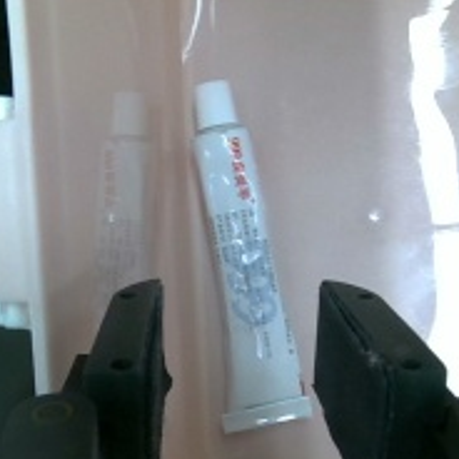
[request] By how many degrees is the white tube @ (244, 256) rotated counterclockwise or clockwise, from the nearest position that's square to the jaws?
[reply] CCW by 10 deg
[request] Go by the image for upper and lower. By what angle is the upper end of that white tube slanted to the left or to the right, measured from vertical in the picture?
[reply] left by 9 deg
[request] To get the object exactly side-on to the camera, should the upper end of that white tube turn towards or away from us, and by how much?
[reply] turn it away from us by 5 deg
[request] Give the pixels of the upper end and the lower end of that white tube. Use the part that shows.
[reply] (215, 81) and (271, 427)
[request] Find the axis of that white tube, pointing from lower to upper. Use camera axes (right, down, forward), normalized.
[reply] x=-0.17, y=-0.99, z=-0.02
